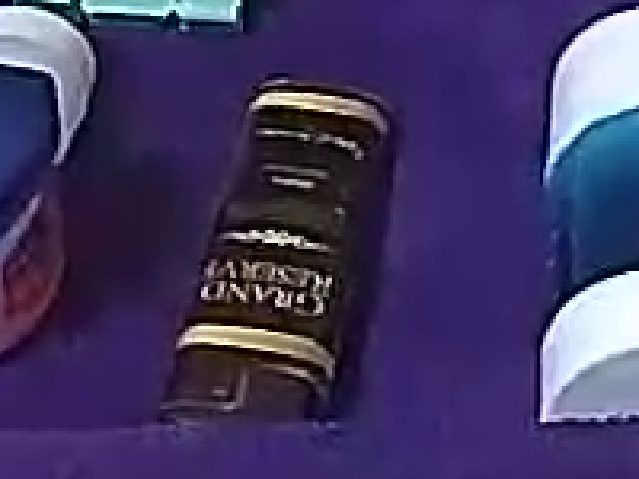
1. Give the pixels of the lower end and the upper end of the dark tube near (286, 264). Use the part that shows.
(234, 440) and (339, 88)
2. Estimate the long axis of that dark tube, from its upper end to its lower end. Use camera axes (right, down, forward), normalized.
[-0.19, 0.66, -0.72]
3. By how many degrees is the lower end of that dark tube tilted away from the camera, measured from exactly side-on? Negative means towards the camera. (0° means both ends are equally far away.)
-46
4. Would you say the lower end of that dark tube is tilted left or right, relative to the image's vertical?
left
